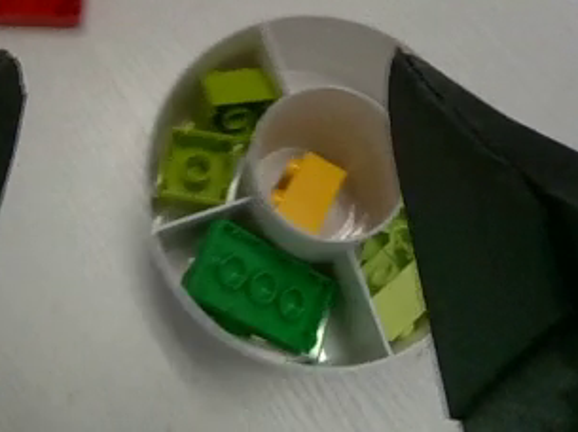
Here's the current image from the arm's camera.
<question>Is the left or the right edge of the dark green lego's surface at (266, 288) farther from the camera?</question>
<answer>right</answer>
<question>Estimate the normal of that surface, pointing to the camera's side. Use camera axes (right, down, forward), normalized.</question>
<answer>x=0.47, y=0.07, z=-0.88</answer>
